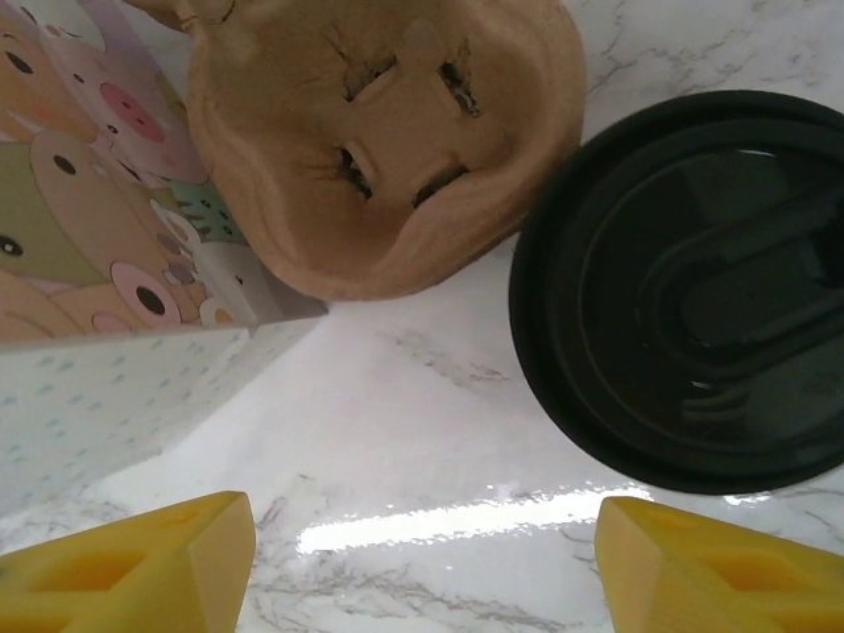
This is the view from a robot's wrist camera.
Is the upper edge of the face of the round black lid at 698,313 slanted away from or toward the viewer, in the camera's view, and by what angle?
5° toward the viewer
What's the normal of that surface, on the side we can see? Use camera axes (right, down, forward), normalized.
[-0.28, 0.09, -0.96]
